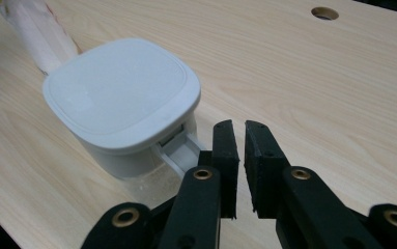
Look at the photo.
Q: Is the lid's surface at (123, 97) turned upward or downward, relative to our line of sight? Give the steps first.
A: Normal (right, down, forward): [-0.05, -0.59, -0.80]
Result: upward
